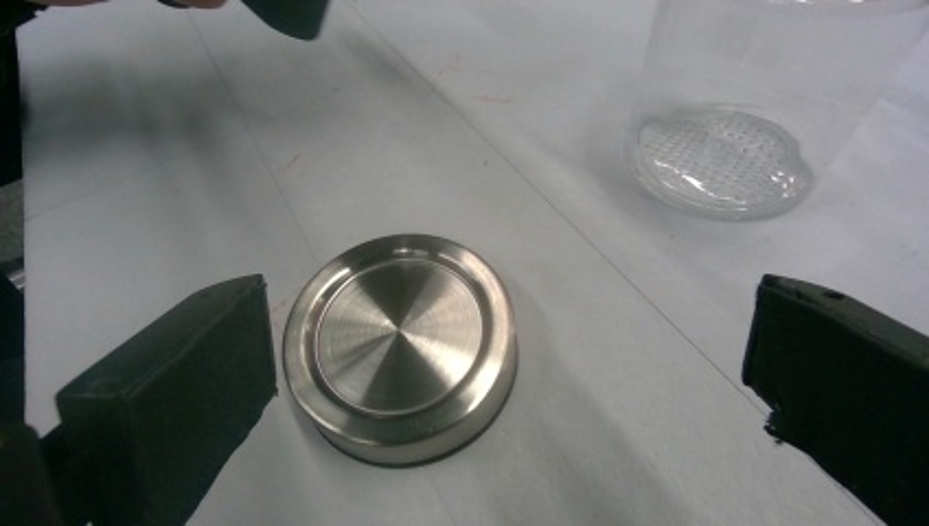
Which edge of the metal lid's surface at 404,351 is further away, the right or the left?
Left
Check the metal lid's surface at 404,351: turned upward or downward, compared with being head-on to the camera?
Up
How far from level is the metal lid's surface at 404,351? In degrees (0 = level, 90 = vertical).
2°
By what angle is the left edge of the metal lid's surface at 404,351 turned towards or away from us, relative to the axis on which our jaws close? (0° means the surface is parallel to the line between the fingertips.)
6° away
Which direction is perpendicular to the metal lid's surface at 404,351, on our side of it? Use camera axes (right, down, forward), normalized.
x=-0.10, y=-0.55, z=-0.83
